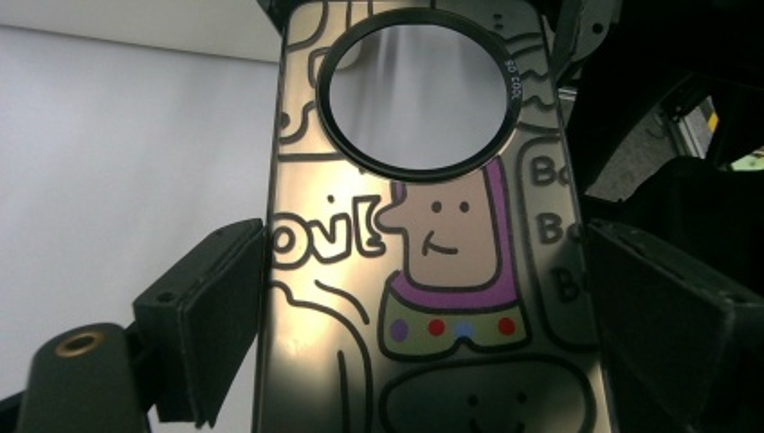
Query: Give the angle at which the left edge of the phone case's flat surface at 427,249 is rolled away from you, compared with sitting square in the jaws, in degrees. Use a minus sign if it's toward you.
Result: -1
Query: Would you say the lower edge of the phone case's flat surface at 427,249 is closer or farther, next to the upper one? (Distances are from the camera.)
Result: Closer.
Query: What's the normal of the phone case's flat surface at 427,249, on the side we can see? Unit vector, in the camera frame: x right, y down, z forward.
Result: x=0.01, y=-0.36, z=-0.93
